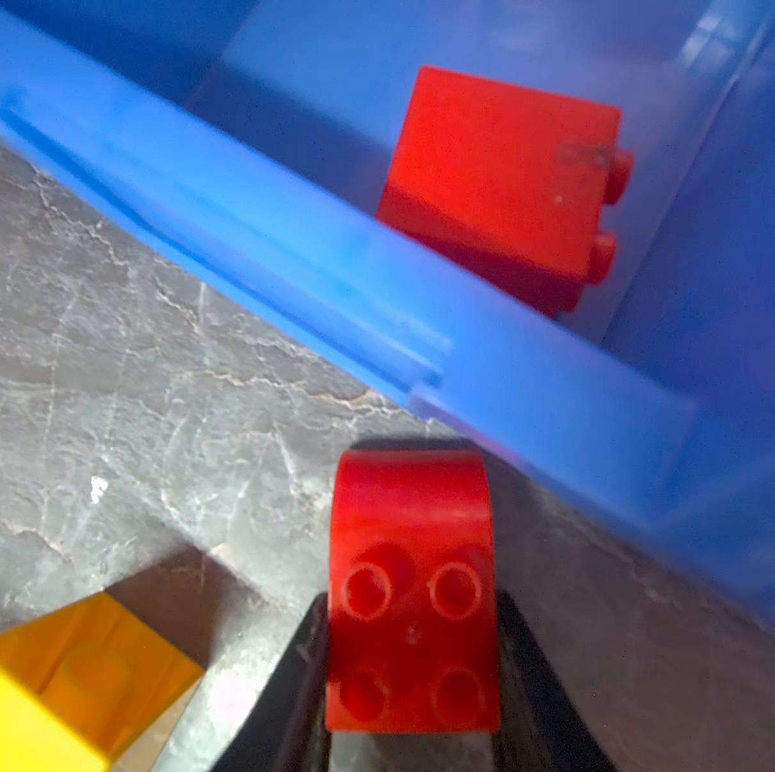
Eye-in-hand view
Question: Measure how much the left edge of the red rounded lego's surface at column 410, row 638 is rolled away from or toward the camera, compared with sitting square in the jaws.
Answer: away by 3 degrees

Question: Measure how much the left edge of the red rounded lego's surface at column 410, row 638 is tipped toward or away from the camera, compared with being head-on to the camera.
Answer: away by 2 degrees

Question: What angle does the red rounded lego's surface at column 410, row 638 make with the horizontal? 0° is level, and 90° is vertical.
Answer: 1 degree

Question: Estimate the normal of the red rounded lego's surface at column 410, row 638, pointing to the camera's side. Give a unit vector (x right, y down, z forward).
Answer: [-0.08, -0.16, -0.98]

